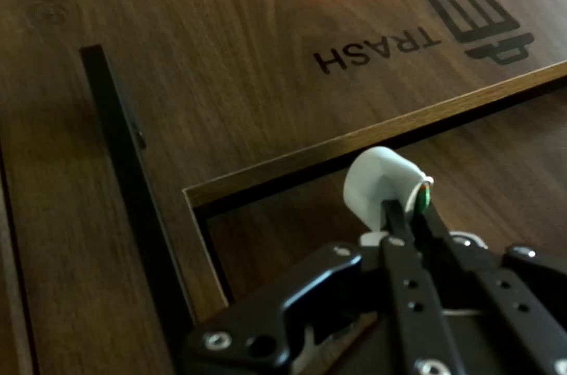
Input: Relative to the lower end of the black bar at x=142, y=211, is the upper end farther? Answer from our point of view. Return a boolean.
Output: True
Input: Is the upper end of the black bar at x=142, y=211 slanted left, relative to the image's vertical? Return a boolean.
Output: True
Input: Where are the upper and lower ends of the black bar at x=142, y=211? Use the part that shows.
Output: x=89, y=45 and x=191, y=366
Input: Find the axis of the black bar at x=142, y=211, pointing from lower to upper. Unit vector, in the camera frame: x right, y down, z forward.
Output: (-0.39, -0.83, 0.41)
